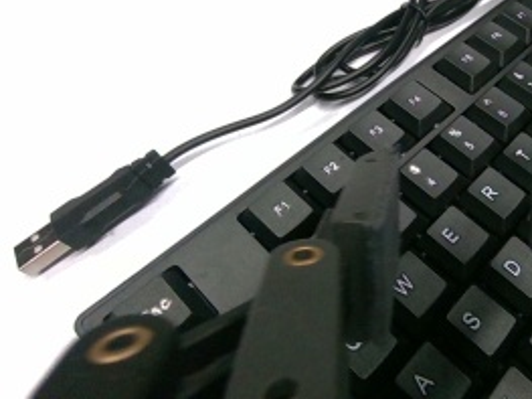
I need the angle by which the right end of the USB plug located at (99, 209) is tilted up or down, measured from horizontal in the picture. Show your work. Ends: right (165, 161); left (18, 267)
Result: Up by 36°.
